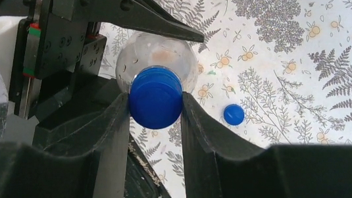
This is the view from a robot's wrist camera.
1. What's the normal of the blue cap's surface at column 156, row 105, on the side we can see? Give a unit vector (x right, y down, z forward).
[0.04, 0.37, -0.93]
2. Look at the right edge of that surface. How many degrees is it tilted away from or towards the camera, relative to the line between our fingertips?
Towards by 1°
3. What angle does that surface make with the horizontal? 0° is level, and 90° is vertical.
19°
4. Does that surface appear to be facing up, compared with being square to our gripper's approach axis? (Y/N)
Y
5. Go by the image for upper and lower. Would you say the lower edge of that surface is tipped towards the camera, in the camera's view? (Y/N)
N
